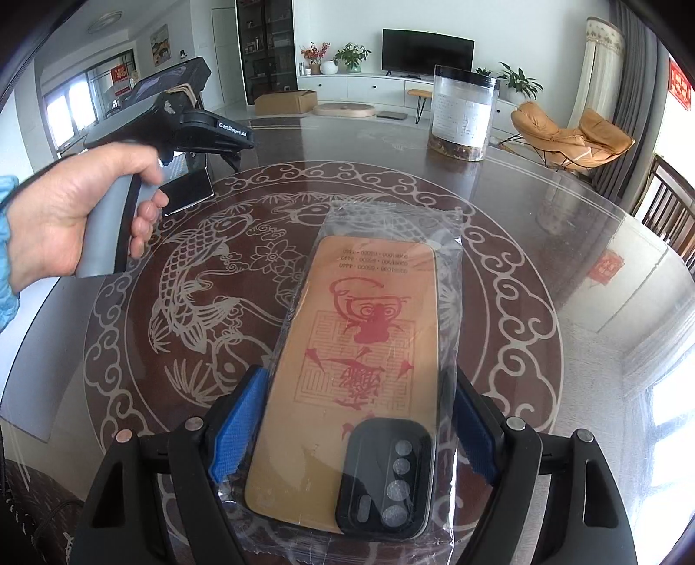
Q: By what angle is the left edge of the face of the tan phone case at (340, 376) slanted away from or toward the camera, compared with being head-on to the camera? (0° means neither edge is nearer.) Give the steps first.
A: Normal (right, down, forward): [-0.08, -0.67, -0.74]
Result: away by 6°
